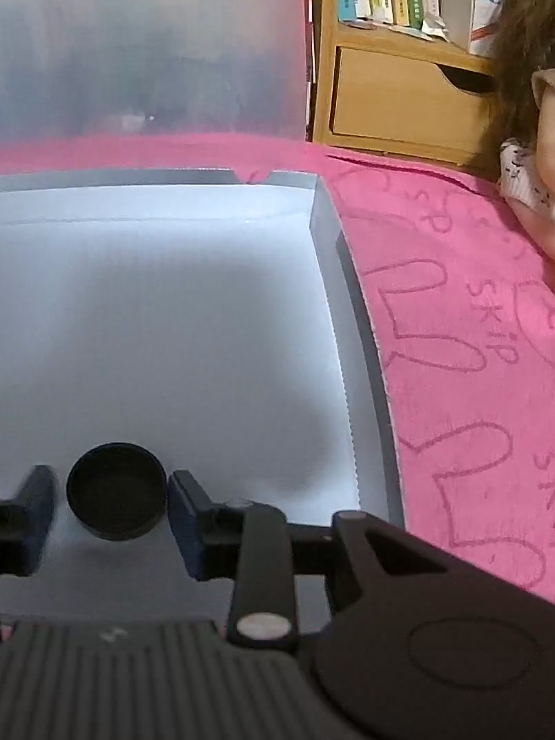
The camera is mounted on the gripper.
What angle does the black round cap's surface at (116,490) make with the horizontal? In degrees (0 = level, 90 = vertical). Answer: 41 degrees.
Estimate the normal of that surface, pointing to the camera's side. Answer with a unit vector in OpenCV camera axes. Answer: x=0.28, y=0.06, z=-0.96
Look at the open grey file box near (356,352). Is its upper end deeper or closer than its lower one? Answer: Deeper.
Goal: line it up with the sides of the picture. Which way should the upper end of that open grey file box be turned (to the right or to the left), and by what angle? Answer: Turn it to the right by 11 degrees.
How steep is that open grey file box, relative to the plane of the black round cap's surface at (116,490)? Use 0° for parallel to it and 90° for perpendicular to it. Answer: 40 degrees.
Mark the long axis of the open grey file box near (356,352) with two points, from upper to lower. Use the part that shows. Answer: (312,177) and (382,529)
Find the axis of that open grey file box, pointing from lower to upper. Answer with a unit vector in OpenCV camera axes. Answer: x=-0.06, y=-0.79, z=0.61
